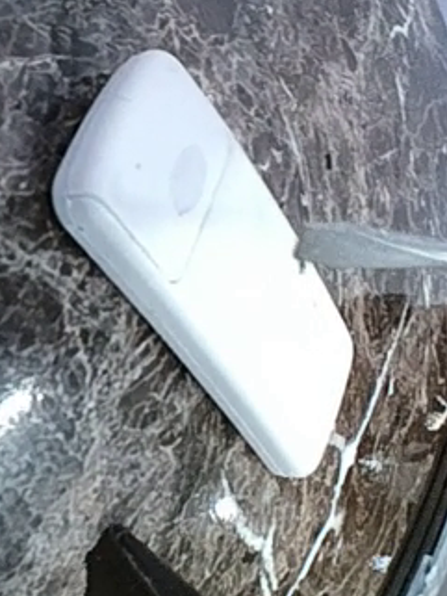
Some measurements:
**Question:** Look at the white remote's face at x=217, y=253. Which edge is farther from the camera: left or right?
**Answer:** The right edge

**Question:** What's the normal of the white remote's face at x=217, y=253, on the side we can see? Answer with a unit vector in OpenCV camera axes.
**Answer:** x=0.82, y=-0.02, z=-0.57

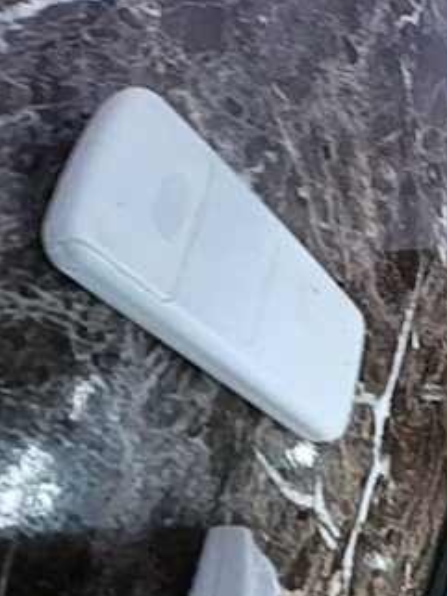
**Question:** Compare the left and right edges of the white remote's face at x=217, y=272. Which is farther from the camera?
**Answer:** The right edge

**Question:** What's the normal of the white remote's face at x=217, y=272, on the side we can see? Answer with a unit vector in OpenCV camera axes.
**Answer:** x=0.77, y=-0.09, z=-0.63

